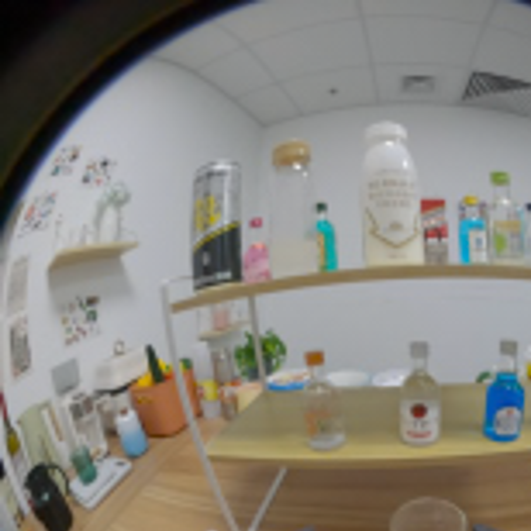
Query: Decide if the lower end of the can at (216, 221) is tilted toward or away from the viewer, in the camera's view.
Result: toward the viewer
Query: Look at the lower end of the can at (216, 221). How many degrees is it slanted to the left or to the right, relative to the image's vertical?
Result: 0 deg
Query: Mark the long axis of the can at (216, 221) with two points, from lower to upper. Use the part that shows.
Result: (219, 284) and (219, 161)
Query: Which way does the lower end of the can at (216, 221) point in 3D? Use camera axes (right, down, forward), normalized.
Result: x=0.11, y=0.99, z=-0.11
